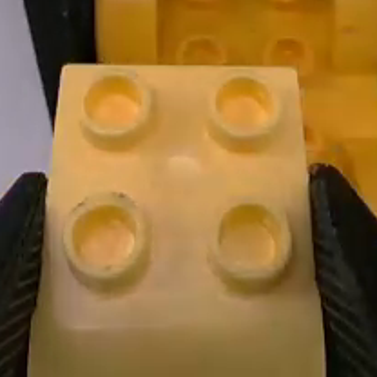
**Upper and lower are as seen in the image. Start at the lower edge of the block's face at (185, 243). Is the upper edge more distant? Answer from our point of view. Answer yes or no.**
yes

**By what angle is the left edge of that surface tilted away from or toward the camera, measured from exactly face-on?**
toward by 1°

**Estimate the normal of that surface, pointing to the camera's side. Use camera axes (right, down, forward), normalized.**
[0.03, -0.33, -0.94]

